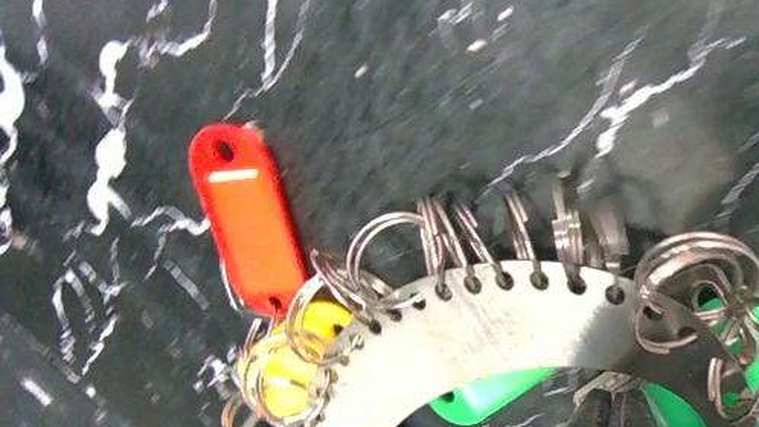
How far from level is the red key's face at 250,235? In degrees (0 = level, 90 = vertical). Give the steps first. Normal (right, down, forward): x=-0.49, y=0.26, z=-0.83
Up: x=-0.61, y=0.26, z=-0.75
Result: 8°
